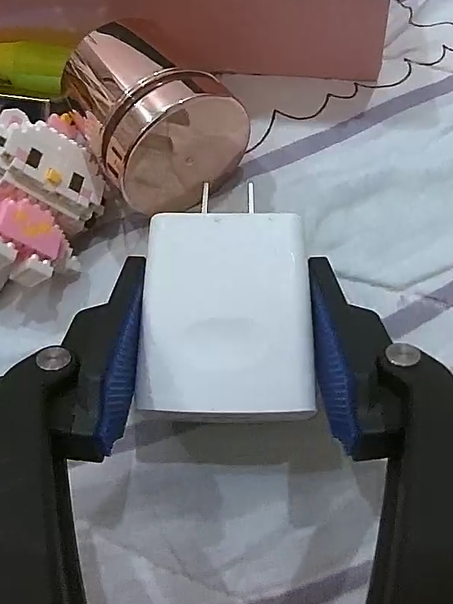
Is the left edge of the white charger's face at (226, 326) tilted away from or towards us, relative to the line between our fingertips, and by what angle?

3° away

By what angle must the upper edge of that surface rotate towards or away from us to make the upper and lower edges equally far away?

turn it 17° towards us

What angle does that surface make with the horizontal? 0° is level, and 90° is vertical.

5°

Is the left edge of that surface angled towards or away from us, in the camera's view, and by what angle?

3° away

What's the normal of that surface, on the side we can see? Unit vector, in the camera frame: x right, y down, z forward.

(-0.05, -0.34, -0.94)

